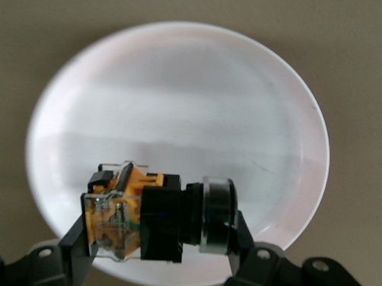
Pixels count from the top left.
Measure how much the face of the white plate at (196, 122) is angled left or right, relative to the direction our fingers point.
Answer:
Left by 1 degree
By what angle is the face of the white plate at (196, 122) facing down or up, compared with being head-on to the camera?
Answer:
Down by 21 degrees
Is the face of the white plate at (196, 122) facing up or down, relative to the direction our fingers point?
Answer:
Down
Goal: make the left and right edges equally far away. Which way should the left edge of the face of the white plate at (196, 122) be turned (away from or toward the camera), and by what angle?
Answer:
Turn it away from the camera by 2 degrees
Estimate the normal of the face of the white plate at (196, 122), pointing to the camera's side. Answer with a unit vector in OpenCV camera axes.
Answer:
x=0.02, y=0.42, z=-0.91
